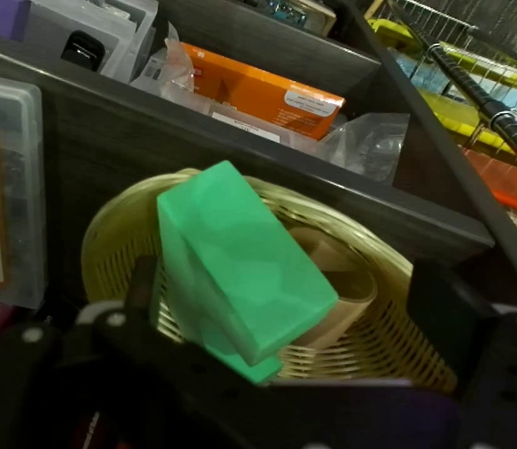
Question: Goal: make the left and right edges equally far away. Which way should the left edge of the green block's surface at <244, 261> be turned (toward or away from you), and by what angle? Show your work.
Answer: Normal (right, down, forward): [0.09, -0.49, -0.86]
Result: Turn it 4° away from me.

